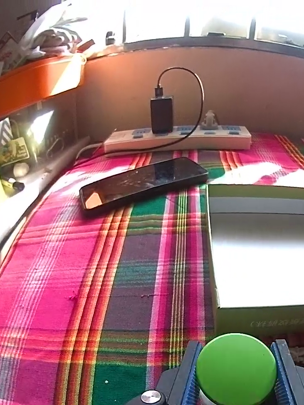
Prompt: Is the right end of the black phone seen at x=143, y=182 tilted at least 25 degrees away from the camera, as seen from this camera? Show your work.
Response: Ends: right x=206, y=166; left x=81, y=204
Axis, left to right (right, down, forward): x=0.93, y=-0.29, z=0.24
Result: no

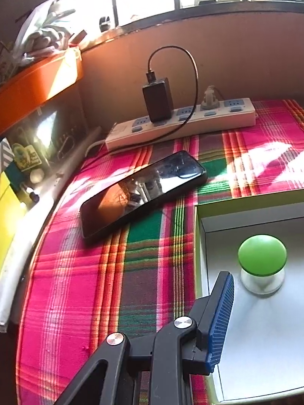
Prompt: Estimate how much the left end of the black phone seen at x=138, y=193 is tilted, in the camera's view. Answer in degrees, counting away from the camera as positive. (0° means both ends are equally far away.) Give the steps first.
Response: Ends: left x=78, y=230; right x=201, y=161
Axis, right to left (right, down, forward): x=-0.88, y=0.47, z=-0.05
Result: -1

